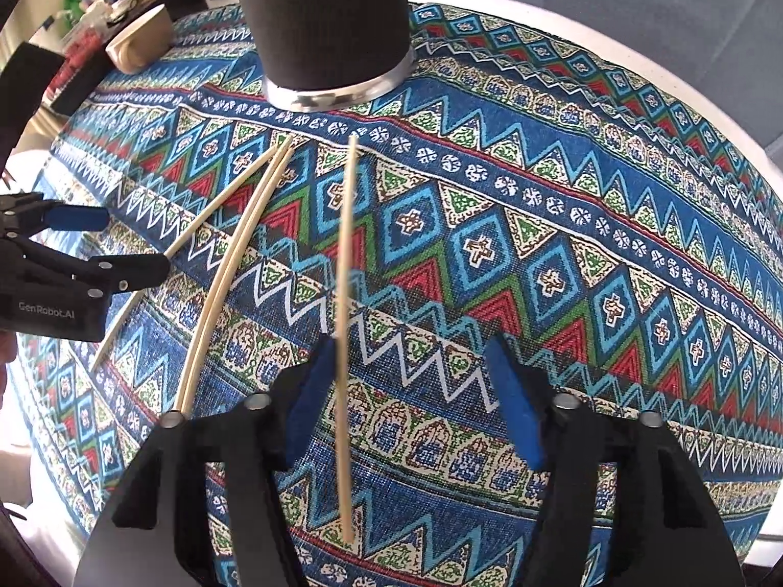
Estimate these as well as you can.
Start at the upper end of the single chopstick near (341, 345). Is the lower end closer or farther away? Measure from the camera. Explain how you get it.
Ends: lower (349, 552); upper (354, 135)
Axis, upper to lower (right, down, forward): (0.01, 0.96, -0.26)
Result: closer
